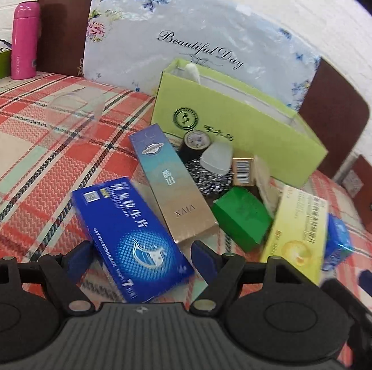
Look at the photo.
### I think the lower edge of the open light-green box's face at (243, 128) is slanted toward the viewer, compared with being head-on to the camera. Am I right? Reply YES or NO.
NO

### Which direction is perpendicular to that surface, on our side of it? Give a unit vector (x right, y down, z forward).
x=-0.13, y=0.66, z=-0.74

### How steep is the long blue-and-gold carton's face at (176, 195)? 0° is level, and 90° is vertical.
31°

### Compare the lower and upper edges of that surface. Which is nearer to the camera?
The lower edge

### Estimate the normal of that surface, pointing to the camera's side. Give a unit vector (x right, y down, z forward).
x=-0.12, y=-0.55, z=-0.83

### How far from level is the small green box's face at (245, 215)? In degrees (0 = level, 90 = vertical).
2°

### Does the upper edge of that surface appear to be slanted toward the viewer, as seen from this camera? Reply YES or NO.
NO

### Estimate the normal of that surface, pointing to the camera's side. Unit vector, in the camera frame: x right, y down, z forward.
x=0.33, y=-0.67, z=-0.66

